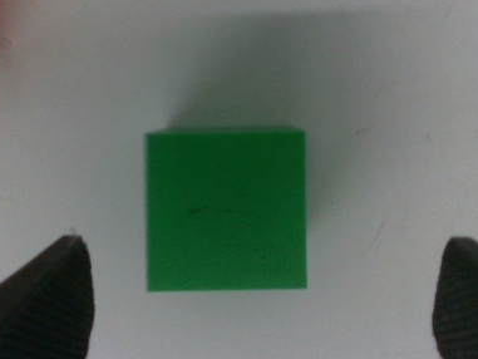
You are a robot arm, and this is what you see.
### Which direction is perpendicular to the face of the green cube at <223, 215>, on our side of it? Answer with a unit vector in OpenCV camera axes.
[0.03, 0.13, -0.99]

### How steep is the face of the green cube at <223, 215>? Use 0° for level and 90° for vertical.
1 deg.

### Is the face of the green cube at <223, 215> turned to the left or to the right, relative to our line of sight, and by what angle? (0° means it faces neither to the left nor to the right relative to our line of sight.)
0 deg.

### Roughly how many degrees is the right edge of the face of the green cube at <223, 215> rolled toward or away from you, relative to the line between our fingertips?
1 deg away.

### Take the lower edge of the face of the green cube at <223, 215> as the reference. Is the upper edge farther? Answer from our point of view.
Nope.

